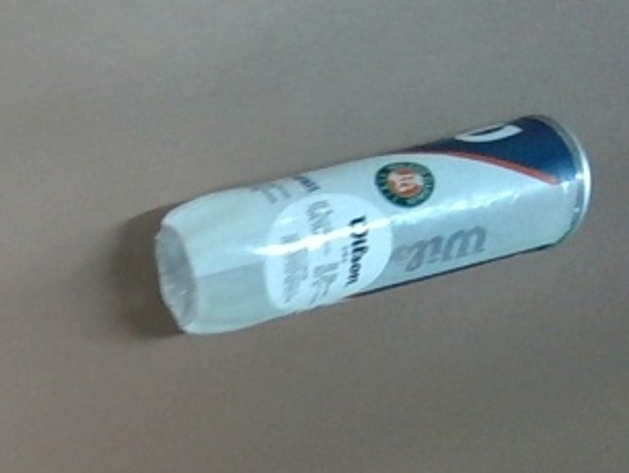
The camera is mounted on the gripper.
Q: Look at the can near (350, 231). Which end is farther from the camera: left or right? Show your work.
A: Ends: right (589, 167); left (159, 282)
Axis, left to right (right, down, forward): [0.87, -0.21, 0.45]
Result: right
